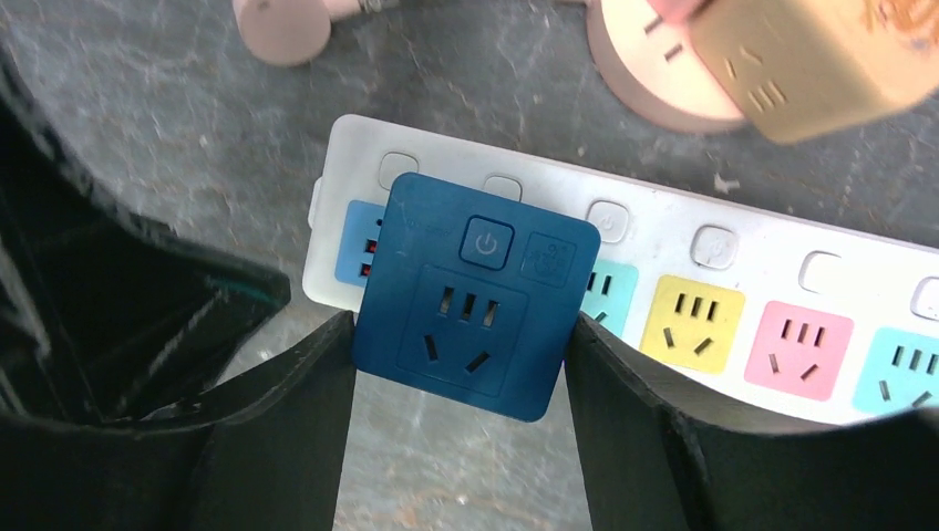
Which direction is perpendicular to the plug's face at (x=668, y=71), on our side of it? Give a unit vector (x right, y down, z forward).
x=-0.09, y=0.11, z=-0.99
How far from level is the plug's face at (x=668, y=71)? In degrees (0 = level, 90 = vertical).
2°.
